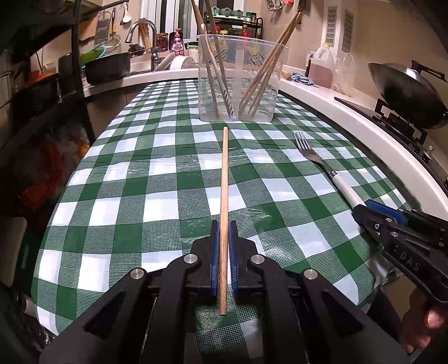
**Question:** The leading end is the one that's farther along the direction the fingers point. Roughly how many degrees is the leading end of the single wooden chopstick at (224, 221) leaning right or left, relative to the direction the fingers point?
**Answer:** 1° right

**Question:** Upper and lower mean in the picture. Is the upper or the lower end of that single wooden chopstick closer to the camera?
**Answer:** the lower end

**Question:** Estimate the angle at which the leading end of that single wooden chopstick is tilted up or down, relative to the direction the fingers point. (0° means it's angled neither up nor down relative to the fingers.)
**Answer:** 26° up

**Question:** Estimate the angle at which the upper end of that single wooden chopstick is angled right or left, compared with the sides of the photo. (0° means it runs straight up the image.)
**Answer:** 1° right

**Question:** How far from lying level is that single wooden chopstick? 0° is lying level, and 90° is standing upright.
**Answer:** 1°

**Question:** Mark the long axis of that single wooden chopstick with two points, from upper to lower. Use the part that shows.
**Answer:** (225, 126) and (222, 315)

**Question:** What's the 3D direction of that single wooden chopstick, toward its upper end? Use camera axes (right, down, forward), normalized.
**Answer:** [0.01, -0.66, 0.75]

